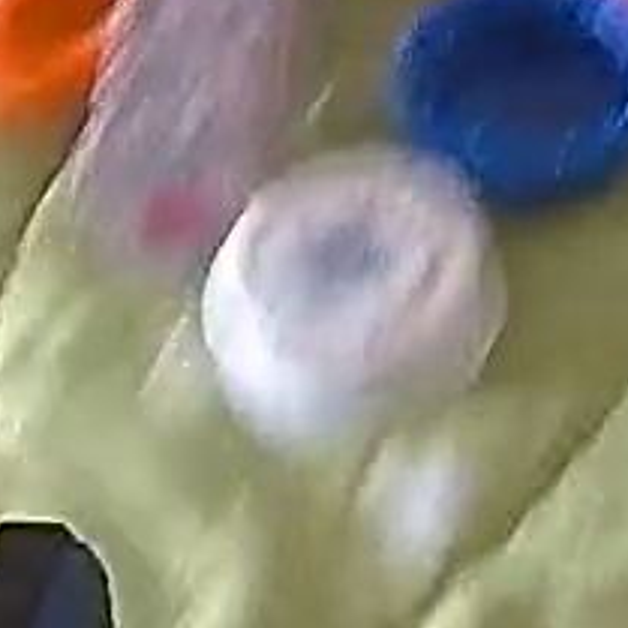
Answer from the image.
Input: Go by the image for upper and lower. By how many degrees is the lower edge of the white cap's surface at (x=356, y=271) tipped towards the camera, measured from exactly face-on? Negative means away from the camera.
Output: 36
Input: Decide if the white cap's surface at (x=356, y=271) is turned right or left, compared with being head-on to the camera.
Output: Left.
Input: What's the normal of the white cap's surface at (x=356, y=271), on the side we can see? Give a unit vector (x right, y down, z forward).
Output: (-0.22, -0.56, -0.80)
